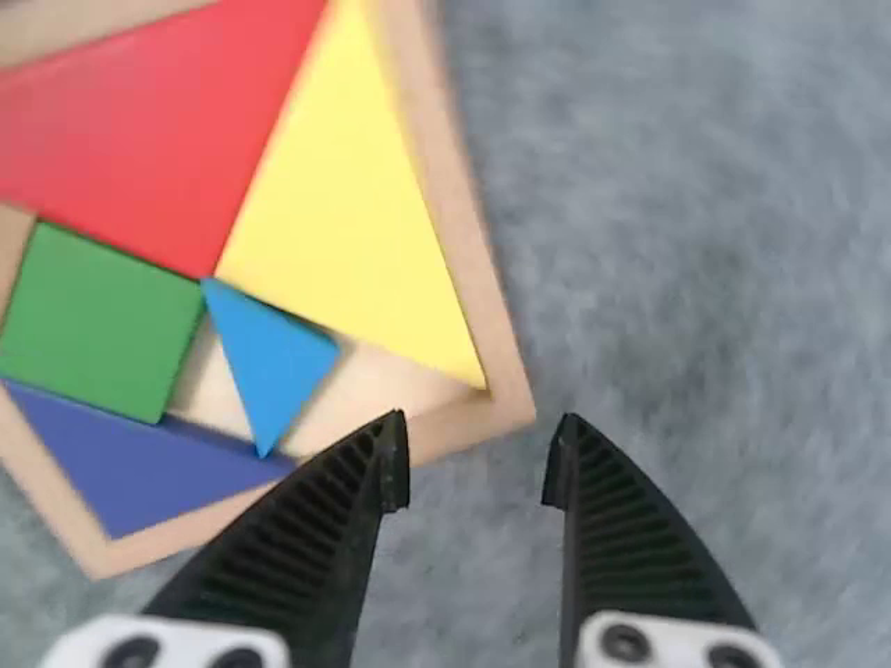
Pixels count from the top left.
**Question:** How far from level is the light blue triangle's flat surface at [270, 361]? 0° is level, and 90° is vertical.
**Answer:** 1°

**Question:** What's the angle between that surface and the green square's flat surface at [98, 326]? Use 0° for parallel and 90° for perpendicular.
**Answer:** 1°

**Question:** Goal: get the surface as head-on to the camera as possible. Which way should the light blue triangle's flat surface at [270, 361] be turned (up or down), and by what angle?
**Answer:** Turn it up by 23°

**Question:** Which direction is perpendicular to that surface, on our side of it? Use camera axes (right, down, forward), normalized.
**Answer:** [0.18, 0.36, -0.92]

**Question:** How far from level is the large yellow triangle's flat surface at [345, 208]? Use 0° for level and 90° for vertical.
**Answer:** 2°

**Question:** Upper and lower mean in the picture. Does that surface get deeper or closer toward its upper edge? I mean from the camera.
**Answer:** Closer

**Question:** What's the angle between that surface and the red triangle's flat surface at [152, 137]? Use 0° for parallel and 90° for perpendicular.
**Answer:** 2°

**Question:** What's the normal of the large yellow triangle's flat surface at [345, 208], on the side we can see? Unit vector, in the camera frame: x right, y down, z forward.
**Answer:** [0.21, 0.35, -0.91]

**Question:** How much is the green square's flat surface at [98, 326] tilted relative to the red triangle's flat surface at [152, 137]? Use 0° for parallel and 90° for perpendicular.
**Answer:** 1°

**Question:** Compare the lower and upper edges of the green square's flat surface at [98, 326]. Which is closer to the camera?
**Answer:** The upper edge

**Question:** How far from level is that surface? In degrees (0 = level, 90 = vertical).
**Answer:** 1°

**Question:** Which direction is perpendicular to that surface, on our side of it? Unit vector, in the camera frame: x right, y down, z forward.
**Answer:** [0.19, 0.35, -0.92]

